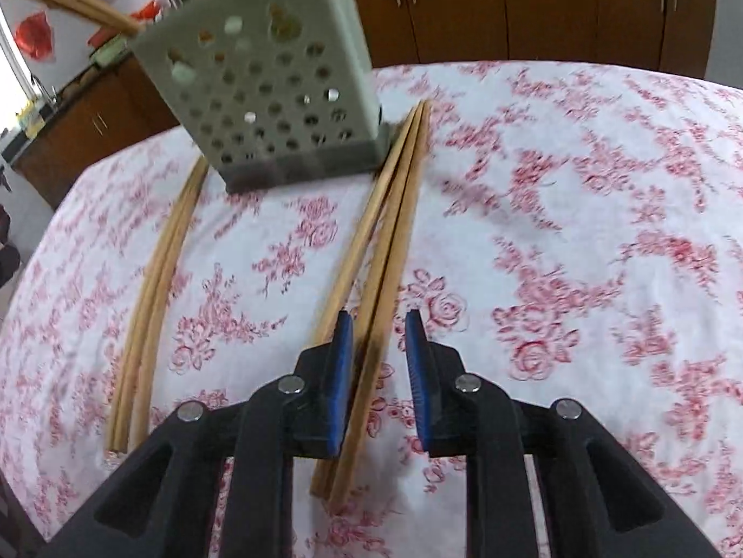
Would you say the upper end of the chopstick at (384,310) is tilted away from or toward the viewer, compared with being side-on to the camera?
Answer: away
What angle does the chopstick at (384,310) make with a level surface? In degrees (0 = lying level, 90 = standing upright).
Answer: 1°
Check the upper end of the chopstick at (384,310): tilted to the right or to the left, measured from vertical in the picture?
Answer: right
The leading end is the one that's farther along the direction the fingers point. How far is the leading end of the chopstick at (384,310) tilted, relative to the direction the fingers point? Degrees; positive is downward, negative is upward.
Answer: -41
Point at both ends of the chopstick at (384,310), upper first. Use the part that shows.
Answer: (429,102) and (334,514)
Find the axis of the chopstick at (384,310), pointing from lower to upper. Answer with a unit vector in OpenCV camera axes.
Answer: (0.22, -0.86, 0.45)
